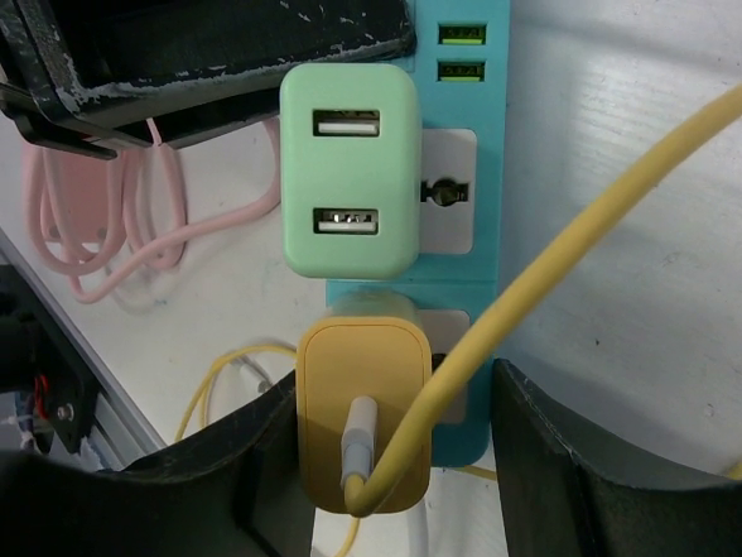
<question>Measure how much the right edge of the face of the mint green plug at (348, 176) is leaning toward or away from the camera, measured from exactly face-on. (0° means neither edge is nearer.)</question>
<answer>Toward by 6°</answer>
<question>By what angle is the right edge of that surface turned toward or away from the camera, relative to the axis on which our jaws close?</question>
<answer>Away by 2°</answer>
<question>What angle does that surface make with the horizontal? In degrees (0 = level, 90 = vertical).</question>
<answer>38°</answer>
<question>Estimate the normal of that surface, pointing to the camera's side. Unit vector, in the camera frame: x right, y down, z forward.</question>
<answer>x=-0.05, y=0.09, z=-0.99</answer>
